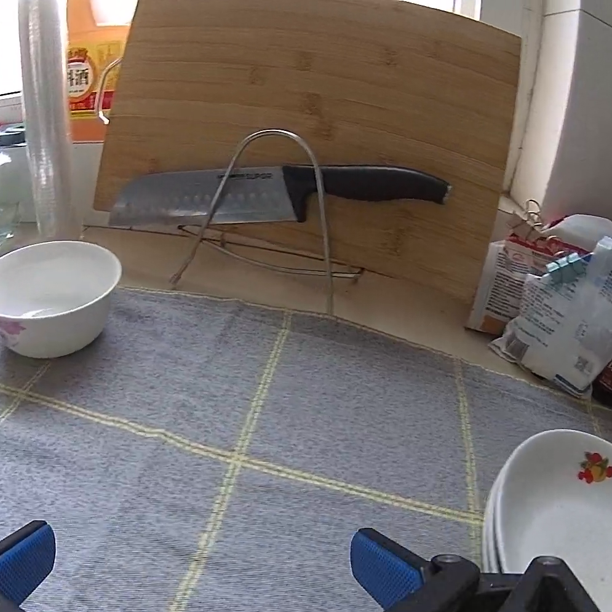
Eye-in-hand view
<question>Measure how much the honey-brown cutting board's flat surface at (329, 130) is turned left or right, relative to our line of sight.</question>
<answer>7° left.</answer>
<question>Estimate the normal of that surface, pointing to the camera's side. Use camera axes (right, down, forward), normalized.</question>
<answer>(-0.17, 0.11, -0.98)</answer>
